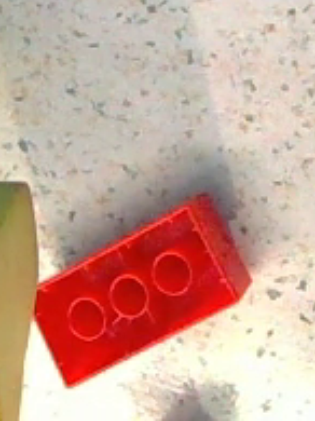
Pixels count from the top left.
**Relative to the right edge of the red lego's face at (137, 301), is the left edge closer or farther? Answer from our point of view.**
Farther.

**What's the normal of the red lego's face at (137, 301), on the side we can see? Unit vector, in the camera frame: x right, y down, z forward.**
(-0.32, 0.16, -0.94)

